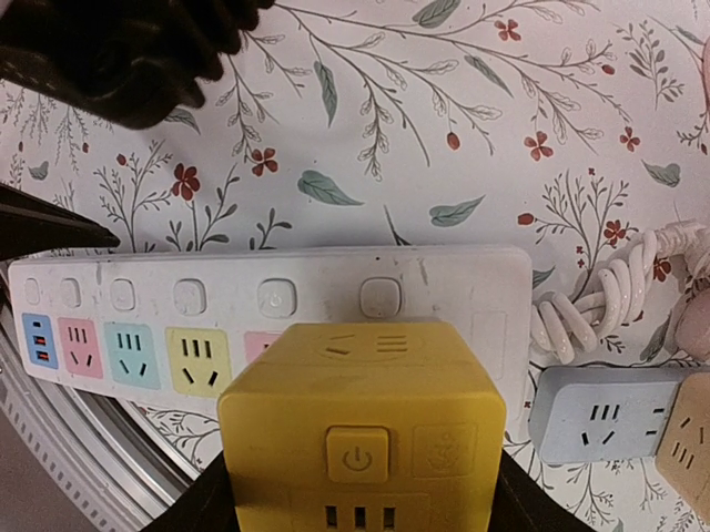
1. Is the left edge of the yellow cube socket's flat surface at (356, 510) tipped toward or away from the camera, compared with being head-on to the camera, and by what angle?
Away from the camera by 5°
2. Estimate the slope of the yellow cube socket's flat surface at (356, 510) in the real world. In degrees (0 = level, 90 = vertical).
6°
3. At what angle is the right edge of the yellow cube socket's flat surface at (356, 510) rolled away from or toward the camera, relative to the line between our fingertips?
Toward the camera by 4°
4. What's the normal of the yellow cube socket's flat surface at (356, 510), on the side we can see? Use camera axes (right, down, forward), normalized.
x=-0.08, y=0.01, z=-1.00
